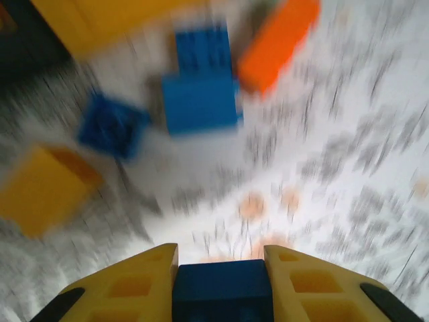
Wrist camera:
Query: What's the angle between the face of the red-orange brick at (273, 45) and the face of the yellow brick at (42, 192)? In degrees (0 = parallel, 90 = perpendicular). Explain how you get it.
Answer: Normal (right, down, forward): x=0.10, y=0.03, z=-0.99
Other normal: x=0.08, y=0.01, z=-1.00
Result: 1°
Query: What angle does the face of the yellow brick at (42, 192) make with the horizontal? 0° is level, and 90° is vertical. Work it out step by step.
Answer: Normal (right, down, forward): x=0.08, y=0.01, z=-1.00
Up: x=0.08, y=0.01, z=-1.00
Result: 0°
